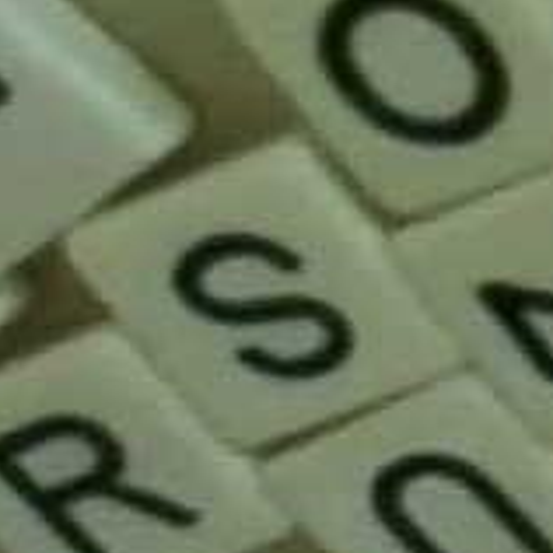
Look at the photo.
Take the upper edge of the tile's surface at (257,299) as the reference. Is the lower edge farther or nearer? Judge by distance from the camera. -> farther
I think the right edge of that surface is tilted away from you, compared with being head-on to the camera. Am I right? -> no
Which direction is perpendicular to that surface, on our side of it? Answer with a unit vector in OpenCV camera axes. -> x=-0.49, y=0.50, z=-0.71
